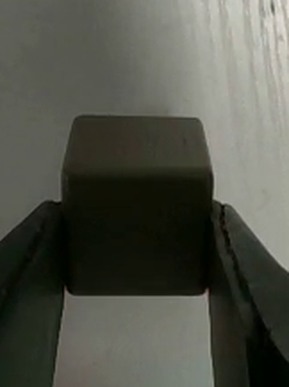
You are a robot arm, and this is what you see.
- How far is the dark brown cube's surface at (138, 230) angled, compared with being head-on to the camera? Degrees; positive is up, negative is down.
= -28
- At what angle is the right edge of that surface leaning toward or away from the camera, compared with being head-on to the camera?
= 4° away
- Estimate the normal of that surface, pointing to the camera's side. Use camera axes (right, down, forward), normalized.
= (0.07, 0.43, -0.90)
